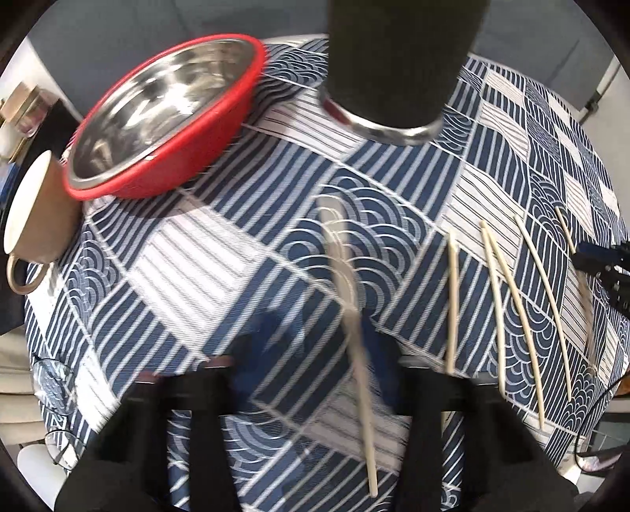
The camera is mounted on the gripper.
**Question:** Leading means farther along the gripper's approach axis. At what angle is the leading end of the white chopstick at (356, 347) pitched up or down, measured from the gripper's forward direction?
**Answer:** 58° up

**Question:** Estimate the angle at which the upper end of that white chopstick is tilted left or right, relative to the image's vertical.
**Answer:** 9° left

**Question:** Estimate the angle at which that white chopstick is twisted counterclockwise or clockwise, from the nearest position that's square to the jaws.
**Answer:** 10° counterclockwise

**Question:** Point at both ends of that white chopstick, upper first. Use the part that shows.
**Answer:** (328, 194) and (374, 497)

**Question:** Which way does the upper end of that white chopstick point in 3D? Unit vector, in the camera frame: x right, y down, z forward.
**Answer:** [-0.14, -0.95, 0.29]

